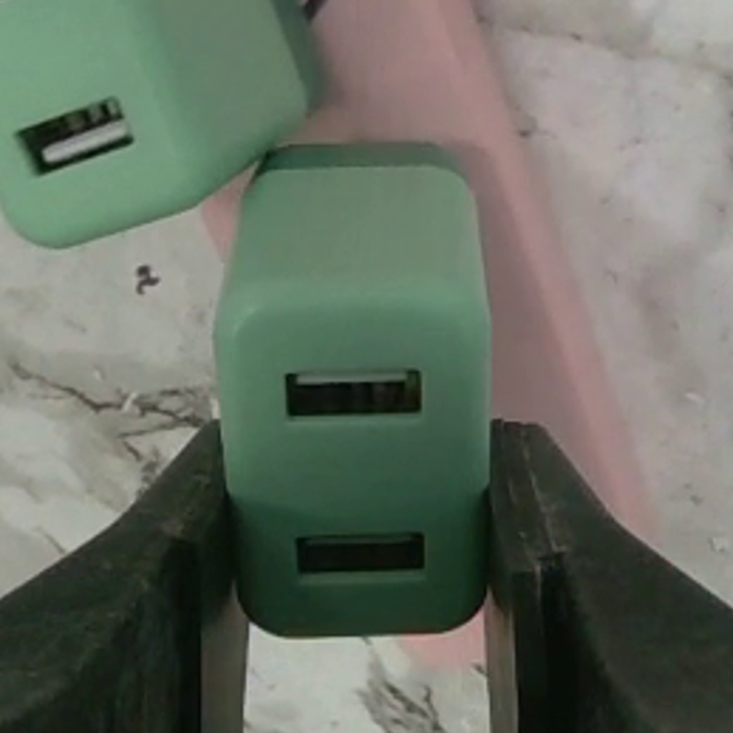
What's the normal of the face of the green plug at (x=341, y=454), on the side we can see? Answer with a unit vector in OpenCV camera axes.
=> [-0.03, 0.44, -0.90]
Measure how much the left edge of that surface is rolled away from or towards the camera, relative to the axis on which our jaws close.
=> 1° towards
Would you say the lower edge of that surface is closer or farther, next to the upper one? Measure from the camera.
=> farther
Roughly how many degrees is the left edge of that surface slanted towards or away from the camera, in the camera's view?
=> 3° away
